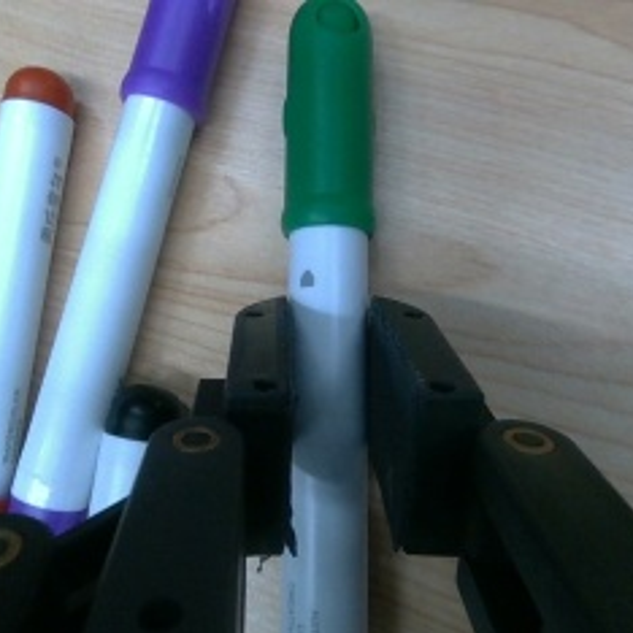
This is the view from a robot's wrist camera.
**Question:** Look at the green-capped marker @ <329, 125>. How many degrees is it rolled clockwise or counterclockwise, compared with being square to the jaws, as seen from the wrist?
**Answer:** Clockwise by 5°

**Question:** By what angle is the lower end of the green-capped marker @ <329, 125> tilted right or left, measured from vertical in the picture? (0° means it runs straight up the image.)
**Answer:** Left by 4°

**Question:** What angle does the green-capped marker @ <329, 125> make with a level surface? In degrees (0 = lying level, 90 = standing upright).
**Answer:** 0°

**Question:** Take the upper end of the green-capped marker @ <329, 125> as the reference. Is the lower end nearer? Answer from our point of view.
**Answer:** Yes

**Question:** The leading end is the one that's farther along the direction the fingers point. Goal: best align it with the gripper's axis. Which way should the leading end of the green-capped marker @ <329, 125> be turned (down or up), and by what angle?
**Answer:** Turn it down by 67°

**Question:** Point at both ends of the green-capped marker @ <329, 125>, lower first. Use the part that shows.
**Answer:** <321, 235> and <339, 1>

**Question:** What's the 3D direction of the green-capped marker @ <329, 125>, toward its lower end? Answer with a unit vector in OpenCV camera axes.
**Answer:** (-0.08, 0.99, -0.10)

